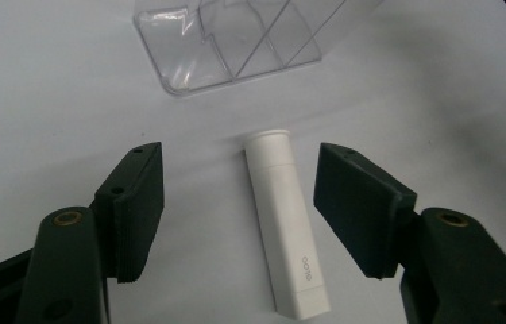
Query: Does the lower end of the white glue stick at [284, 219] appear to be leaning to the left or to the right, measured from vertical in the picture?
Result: to the right
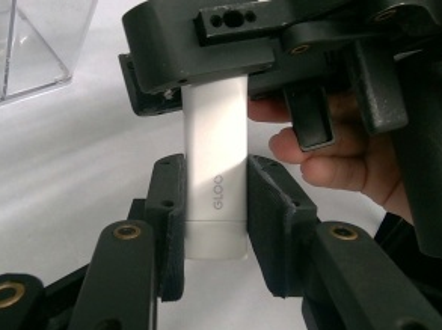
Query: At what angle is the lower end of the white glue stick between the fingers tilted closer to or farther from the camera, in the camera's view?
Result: farther from the camera by 2 degrees
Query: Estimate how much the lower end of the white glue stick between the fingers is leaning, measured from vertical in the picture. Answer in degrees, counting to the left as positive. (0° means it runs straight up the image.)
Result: -1
